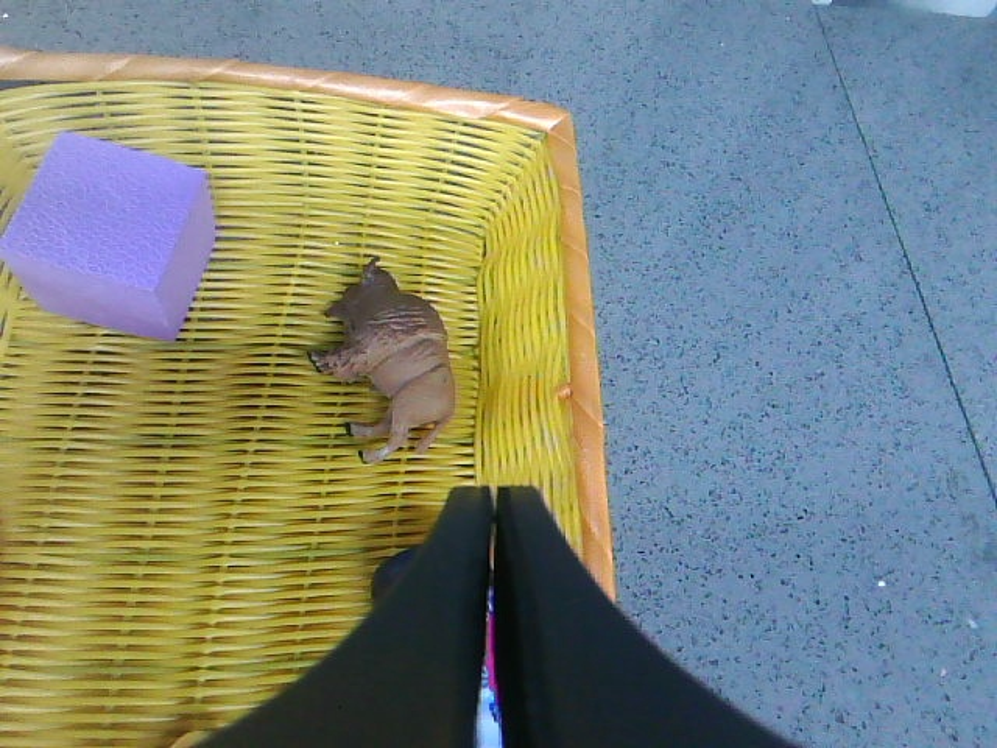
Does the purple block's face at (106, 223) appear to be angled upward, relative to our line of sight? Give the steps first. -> Normal (right, down, forward): [0.25, -0.35, -0.90]
Result: Yes.
